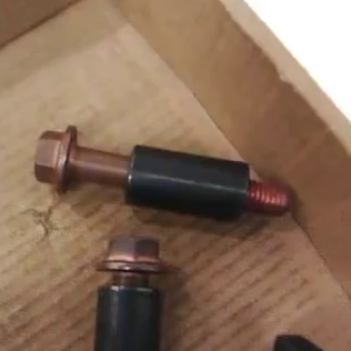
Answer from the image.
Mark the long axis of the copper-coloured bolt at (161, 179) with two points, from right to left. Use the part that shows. (290, 203) and (36, 155)
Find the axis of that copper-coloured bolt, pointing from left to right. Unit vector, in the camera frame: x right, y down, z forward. (0.98, 0.19, 0.04)
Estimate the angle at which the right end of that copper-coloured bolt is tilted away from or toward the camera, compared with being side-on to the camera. away by 1°
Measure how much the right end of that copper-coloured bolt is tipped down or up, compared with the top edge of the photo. down by 11°
